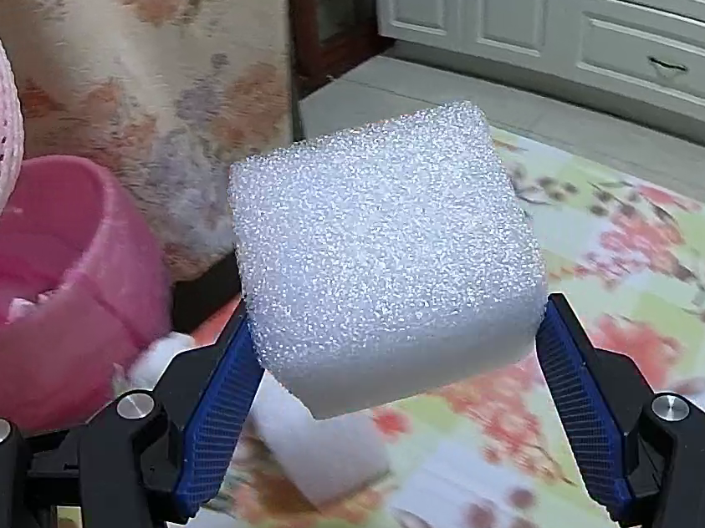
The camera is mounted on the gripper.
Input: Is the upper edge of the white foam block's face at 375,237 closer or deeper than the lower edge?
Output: deeper
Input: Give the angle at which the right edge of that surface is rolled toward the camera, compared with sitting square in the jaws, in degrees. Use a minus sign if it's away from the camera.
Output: 7
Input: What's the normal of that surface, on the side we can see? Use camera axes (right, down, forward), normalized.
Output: x=-0.20, y=-0.44, z=-0.87
